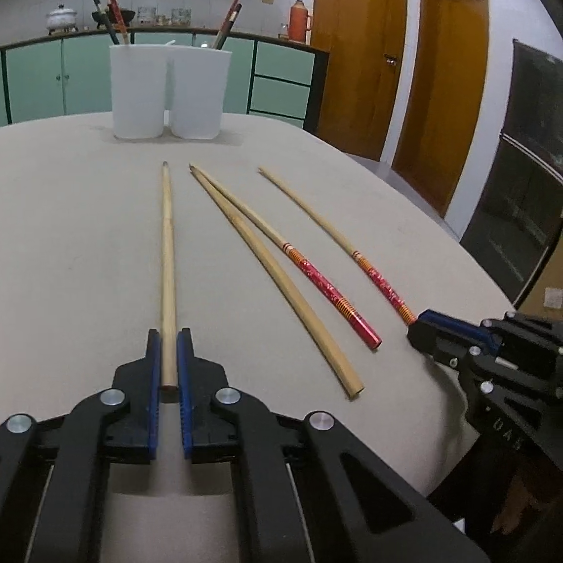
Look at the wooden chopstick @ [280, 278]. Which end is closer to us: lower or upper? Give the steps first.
Ends: upper [192, 167]; lower [358, 395]
Axis, lower to upper (right, down, forward): [-0.50, -0.67, 0.55]
Result: Lower.

